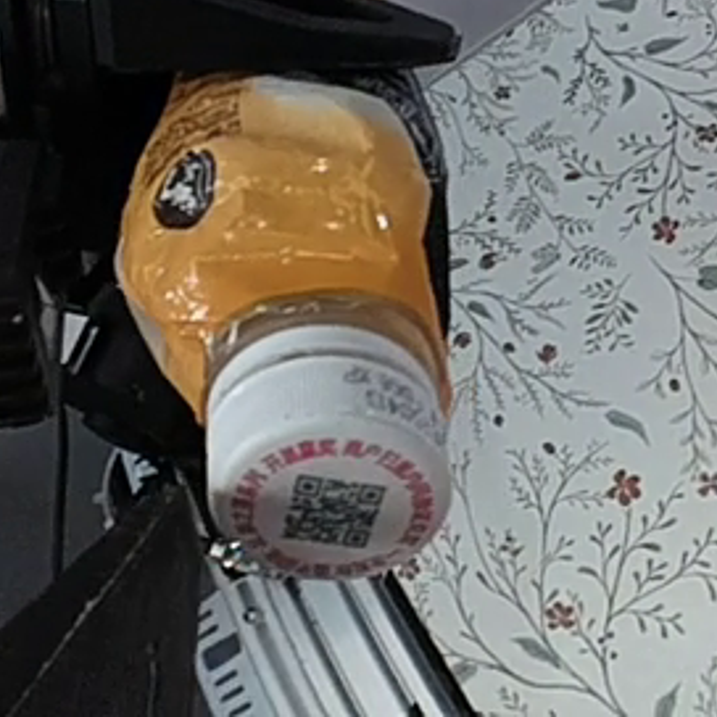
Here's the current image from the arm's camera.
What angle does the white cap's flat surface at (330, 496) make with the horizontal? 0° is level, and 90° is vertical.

69 deg

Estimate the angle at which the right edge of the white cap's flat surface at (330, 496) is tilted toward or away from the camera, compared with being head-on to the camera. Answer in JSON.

{"direction": "none", "degrees": 0}

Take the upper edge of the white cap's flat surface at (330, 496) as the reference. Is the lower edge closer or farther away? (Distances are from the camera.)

Farther away

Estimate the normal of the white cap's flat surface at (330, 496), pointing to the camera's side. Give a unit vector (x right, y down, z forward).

(0.02, 0.61, -0.79)

